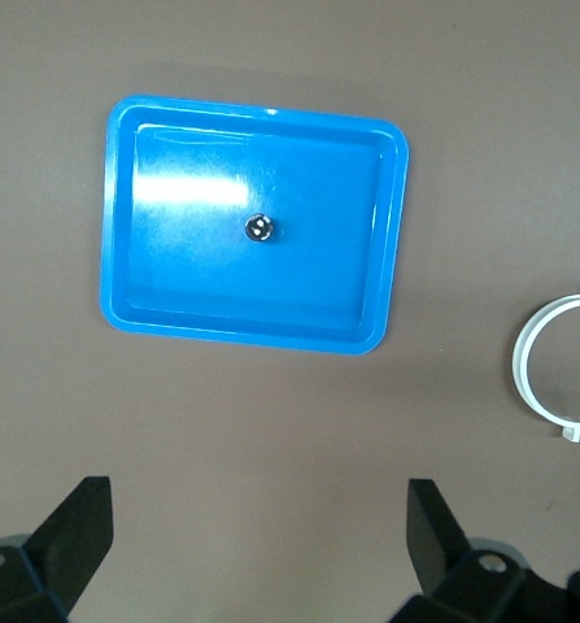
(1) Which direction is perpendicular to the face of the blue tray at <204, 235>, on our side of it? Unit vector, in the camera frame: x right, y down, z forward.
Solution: [0.00, 0.16, -0.99]
